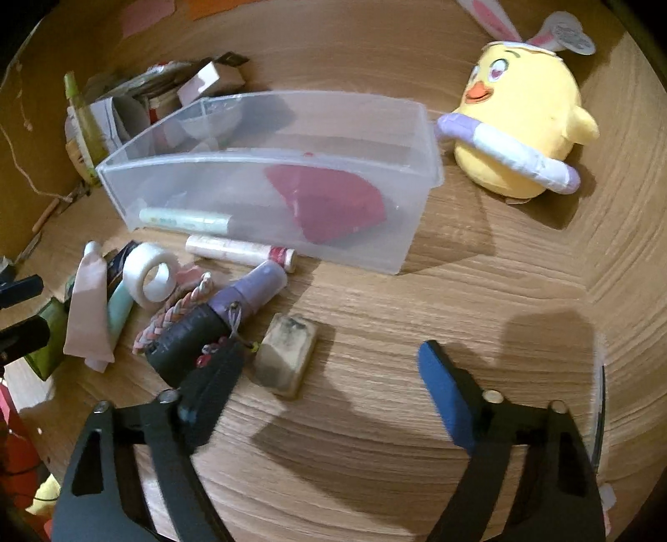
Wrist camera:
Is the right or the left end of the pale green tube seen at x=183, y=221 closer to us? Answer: Right.
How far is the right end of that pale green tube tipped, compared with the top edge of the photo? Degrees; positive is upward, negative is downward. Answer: -6
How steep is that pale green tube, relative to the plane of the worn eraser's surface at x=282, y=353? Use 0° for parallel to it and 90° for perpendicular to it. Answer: 5 degrees.
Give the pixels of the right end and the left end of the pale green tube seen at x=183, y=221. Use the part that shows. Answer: x=229, y=227 and x=137, y=217
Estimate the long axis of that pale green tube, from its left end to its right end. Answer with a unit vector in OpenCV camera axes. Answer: x=0.97, y=0.18, z=-0.17
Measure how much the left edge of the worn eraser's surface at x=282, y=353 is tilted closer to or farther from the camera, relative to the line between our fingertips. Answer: 3 degrees closer.
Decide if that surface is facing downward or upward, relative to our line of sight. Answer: Up.
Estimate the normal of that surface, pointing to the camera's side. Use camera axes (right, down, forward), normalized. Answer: x=0.07, y=-0.59, z=-0.81
